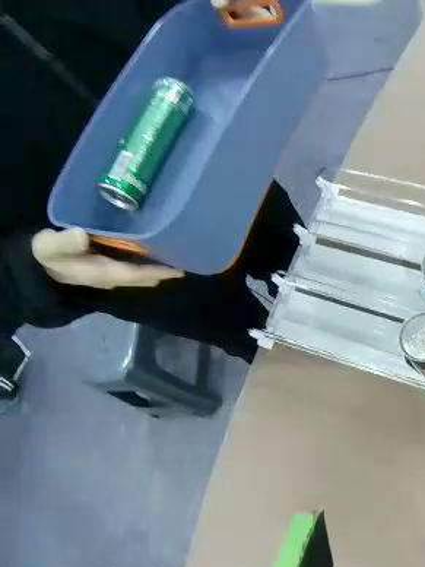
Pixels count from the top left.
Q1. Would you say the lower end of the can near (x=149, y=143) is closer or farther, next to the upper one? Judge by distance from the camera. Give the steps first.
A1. Ends: lower (x=117, y=206); upper (x=184, y=83)
Axis, upper to lower (right, down, forward): x=-0.35, y=0.91, z=-0.20
Result: closer

